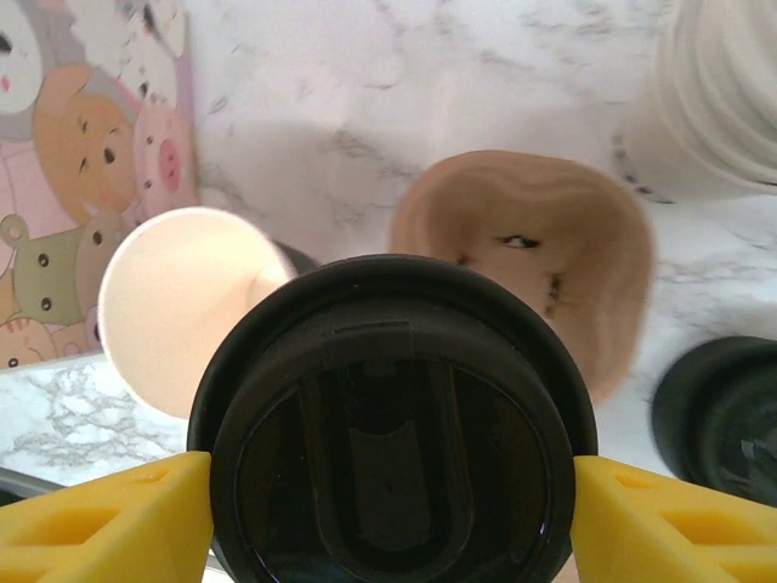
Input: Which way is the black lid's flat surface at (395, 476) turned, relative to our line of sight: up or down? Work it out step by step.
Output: Normal (right, down, forward): x=-0.01, y=0.11, z=-0.99
Result: Down.
